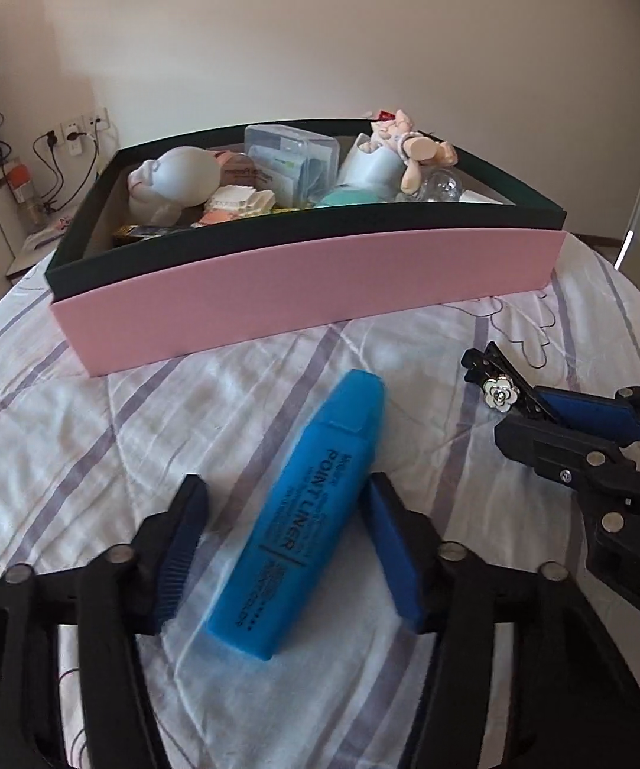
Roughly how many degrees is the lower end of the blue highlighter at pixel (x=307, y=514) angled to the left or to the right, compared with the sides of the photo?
27 degrees left
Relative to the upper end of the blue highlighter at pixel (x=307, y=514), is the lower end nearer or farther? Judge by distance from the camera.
Nearer
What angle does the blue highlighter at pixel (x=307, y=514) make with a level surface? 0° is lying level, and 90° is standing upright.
7 degrees
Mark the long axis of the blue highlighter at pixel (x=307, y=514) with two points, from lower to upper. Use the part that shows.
(x=232, y=648) and (x=373, y=374)
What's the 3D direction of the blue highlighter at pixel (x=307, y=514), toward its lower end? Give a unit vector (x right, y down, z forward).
(-0.41, 0.76, -0.50)
